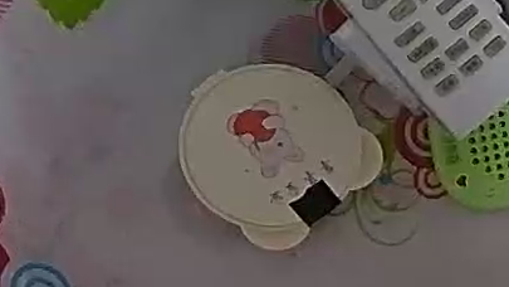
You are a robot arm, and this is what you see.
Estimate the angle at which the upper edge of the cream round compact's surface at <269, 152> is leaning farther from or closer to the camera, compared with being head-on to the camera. 1° closer
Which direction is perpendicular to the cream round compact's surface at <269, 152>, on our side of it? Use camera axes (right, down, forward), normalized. x=-0.01, y=0.01, z=-1.00
